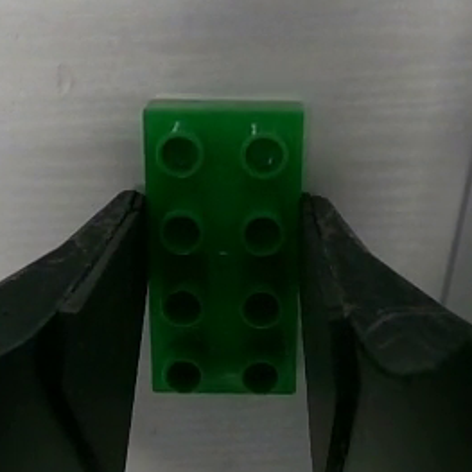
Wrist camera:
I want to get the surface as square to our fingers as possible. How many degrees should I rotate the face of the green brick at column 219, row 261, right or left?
turn it right by 2 degrees

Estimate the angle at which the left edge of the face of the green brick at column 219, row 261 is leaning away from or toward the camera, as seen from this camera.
away by 5 degrees

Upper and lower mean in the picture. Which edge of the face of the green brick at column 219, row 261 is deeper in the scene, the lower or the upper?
lower

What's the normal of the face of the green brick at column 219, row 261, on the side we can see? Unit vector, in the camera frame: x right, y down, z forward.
[-0.06, 0.34, -0.94]

